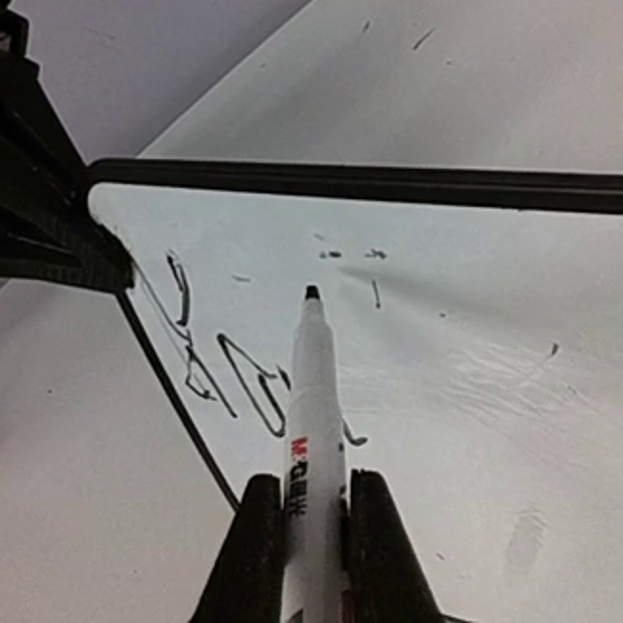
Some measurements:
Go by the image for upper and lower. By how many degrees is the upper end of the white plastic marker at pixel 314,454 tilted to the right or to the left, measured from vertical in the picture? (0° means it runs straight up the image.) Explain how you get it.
Ends: upper 314,286; lower 315,622
Result: 0°.
